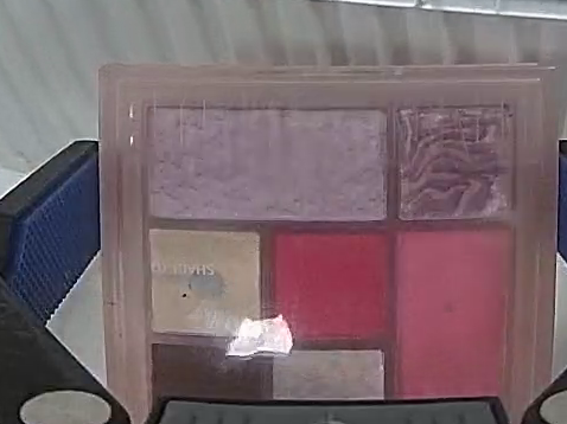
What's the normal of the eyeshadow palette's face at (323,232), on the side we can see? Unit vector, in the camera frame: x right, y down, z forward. x=-0.08, y=-0.02, z=-1.00
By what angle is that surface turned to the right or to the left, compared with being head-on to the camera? left by 2°
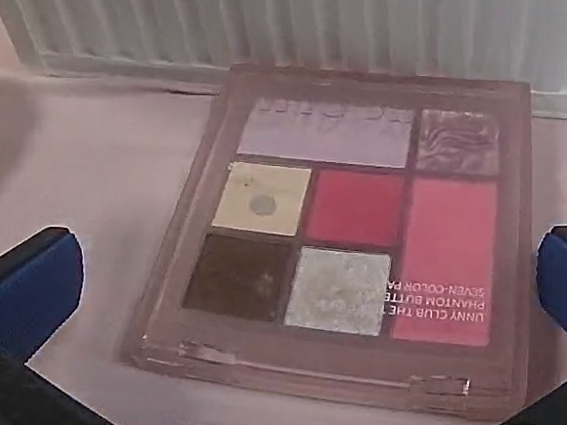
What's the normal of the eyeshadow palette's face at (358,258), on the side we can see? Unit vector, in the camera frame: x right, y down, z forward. x=-0.13, y=-0.57, z=-0.81
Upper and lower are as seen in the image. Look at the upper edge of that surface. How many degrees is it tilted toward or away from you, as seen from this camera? away by 31°
